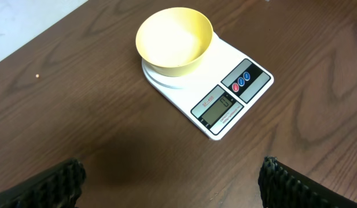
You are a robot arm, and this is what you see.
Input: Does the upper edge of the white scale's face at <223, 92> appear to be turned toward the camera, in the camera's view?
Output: no
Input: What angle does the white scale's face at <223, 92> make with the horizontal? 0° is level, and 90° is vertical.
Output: 6°
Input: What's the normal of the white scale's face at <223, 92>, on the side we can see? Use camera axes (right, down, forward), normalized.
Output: x=-0.01, y=-0.37, z=-0.93
